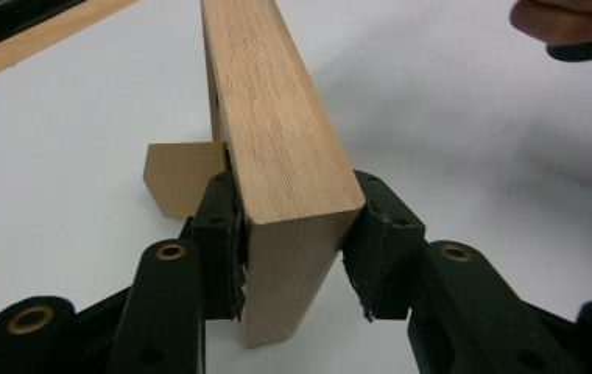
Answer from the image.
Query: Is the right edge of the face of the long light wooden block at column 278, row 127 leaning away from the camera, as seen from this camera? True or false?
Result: true
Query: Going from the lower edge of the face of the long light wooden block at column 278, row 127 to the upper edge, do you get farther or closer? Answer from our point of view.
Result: farther
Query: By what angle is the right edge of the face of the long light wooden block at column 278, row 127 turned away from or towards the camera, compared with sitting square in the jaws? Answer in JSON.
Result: {"direction": "away", "degrees": 5}
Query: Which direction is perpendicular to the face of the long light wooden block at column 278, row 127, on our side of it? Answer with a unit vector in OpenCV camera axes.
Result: x=0.16, y=-0.58, z=-0.80
